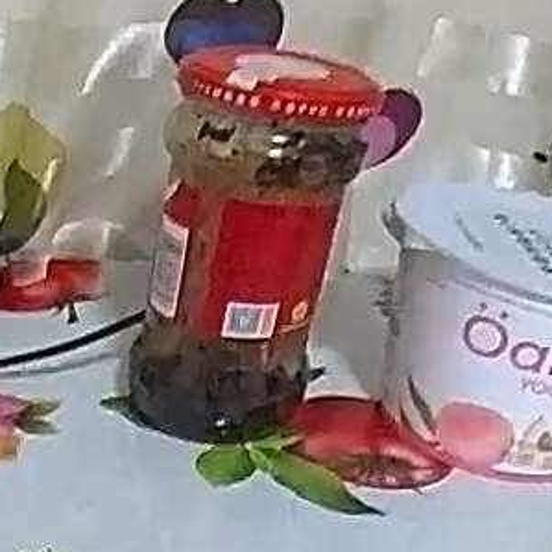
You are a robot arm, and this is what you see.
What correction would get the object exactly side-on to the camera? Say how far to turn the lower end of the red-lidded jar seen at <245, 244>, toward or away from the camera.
Turn it 22 degrees toward the camera
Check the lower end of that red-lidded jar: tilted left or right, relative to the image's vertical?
Left
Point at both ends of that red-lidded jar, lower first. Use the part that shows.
<205, 442> and <292, 50>
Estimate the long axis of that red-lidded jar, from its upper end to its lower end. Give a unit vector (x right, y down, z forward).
[-0.19, 0.90, 0.39]
